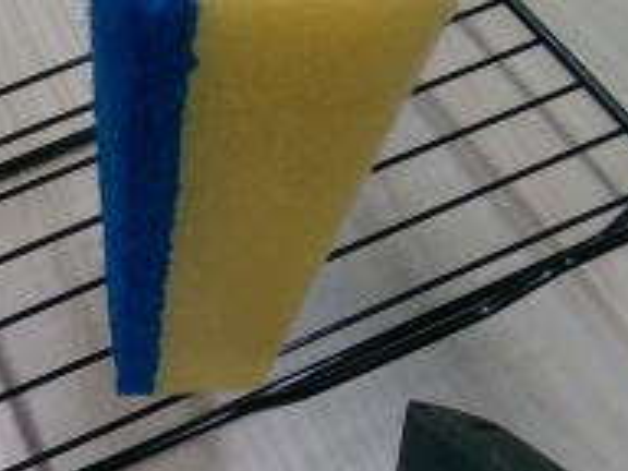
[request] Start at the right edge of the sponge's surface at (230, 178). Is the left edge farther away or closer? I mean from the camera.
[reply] closer
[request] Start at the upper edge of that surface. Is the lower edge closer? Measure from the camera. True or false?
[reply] false
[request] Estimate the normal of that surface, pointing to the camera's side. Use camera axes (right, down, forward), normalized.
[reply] [0.16, 0.84, -0.52]
